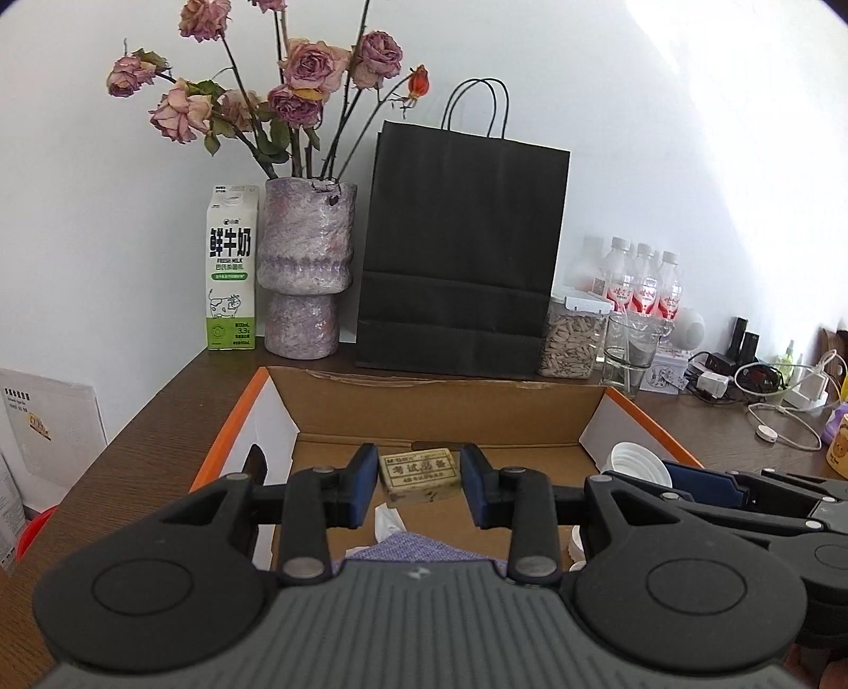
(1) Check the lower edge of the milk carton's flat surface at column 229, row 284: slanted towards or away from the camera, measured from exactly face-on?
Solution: away
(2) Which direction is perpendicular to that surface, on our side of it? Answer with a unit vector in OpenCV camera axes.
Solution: x=0.35, y=0.31, z=-0.88
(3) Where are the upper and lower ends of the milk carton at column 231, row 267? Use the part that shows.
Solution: column 233, row 185 and column 233, row 349
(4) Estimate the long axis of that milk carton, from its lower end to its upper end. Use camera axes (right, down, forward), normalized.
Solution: x=0.09, y=-0.95, z=-0.30
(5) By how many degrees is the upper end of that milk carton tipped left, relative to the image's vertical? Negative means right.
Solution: 0
